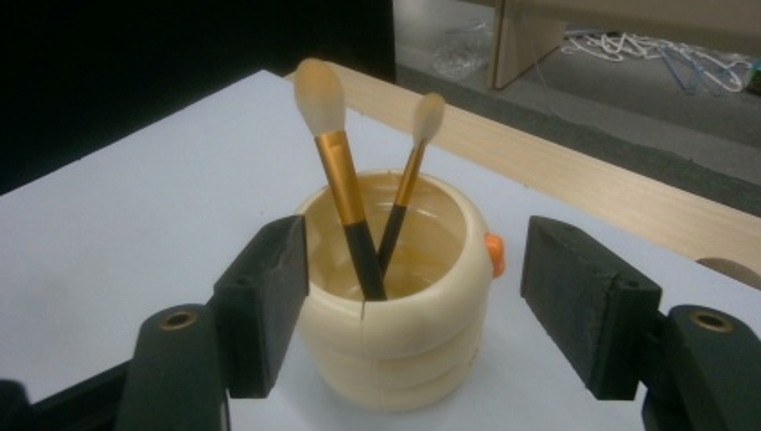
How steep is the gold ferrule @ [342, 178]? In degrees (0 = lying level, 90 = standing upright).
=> 51°
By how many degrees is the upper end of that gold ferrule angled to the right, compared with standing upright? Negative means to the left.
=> -6
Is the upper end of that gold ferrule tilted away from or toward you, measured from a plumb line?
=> away
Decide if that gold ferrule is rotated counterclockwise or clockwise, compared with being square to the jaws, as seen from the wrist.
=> CCW
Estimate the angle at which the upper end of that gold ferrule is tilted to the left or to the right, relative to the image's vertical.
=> 16° left
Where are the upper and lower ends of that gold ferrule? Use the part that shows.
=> [329, 132] and [355, 222]
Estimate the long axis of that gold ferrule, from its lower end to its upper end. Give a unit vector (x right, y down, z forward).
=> (-0.27, -0.96, -0.12)
